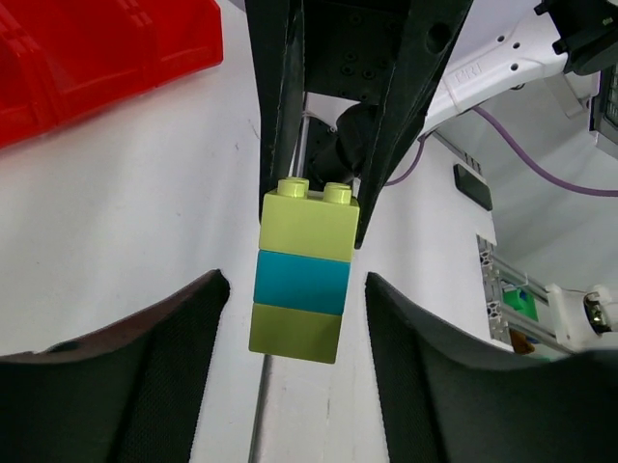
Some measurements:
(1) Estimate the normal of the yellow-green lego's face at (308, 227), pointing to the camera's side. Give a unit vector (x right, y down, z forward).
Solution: x=-0.07, y=0.12, z=-0.99
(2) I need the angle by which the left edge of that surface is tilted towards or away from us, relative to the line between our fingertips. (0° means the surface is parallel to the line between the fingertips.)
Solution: 4° away from us
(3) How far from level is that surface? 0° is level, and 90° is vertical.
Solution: 52°
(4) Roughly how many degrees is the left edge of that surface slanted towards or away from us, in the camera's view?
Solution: 4° away from us
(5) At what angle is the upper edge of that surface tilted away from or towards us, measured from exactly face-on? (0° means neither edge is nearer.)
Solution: 6° towards us
